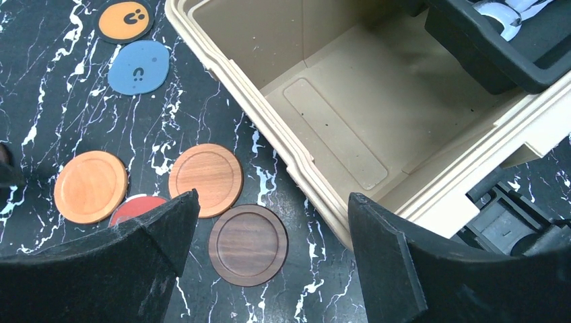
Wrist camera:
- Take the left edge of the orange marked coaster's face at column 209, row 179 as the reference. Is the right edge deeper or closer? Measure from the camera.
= closer
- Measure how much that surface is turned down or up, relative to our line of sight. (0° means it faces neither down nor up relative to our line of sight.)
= 14 degrees up
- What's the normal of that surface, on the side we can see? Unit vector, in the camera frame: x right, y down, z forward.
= [-0.07, -0.28, -0.96]
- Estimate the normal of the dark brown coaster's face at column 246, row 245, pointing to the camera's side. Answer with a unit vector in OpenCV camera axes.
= [-0.06, -0.28, -0.96]
